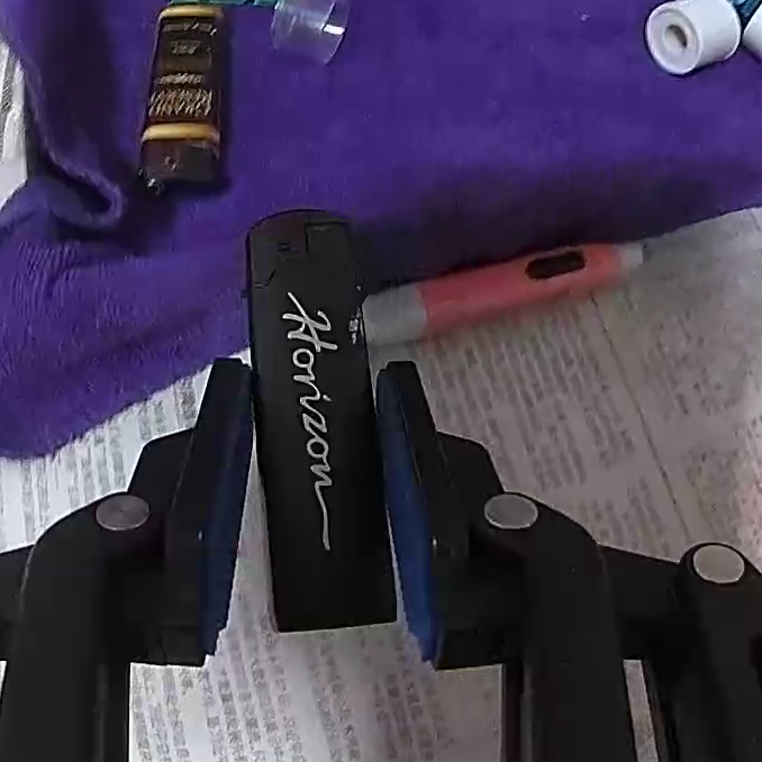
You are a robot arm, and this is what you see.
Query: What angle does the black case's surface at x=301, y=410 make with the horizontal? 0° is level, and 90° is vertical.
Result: 6 deg
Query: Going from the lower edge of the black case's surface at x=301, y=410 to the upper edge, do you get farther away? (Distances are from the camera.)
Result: yes
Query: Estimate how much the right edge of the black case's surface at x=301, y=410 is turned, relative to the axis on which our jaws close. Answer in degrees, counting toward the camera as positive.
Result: 1
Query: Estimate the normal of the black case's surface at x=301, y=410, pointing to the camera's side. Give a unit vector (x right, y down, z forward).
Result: x=0.09, y=-0.37, z=-0.93
